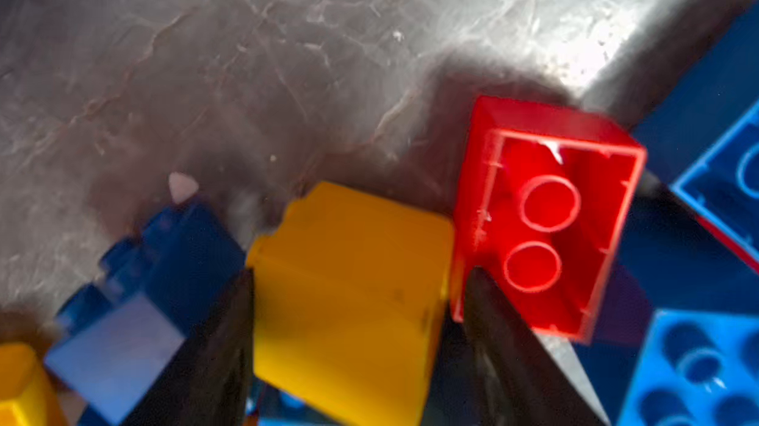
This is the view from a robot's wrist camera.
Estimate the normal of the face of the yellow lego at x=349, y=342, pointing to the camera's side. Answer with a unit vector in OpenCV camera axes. (-0.18, 0.39, -0.90)
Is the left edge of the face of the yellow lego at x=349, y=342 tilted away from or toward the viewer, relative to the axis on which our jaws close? Away from the viewer
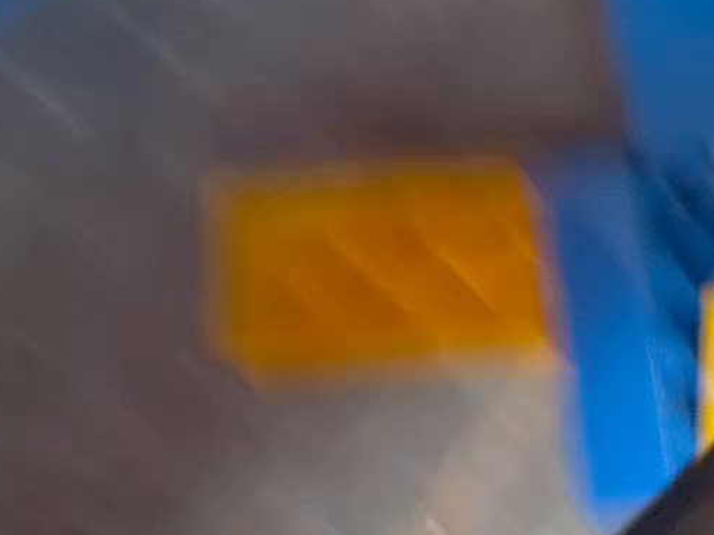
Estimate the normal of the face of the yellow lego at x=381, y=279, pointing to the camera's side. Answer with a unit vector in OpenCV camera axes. (-0.55, 0.24, -0.80)
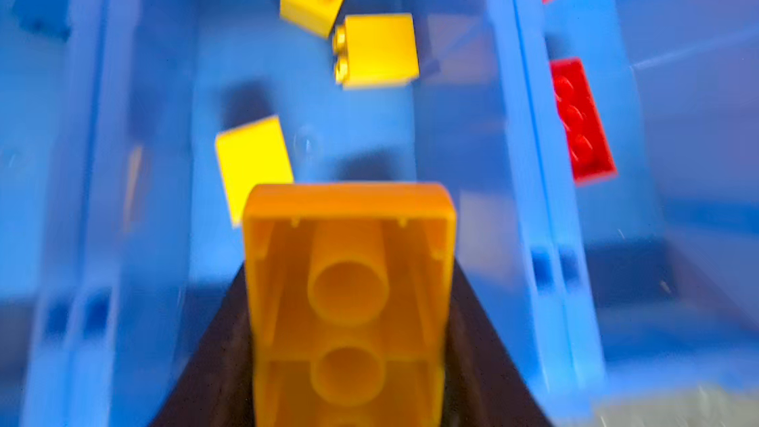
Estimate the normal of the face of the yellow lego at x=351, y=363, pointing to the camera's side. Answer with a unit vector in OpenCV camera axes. (0.08, 0.49, -0.87)
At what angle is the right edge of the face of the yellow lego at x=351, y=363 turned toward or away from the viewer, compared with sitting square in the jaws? 0°
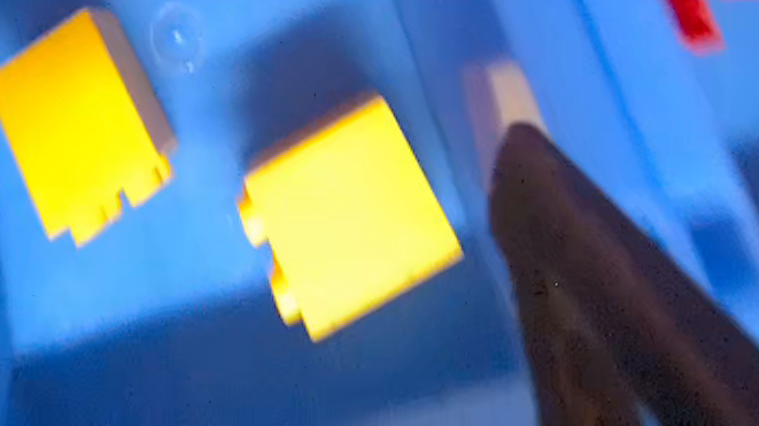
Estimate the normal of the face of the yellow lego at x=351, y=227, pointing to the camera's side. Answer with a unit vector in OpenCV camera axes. (0.09, 0.18, -0.98)
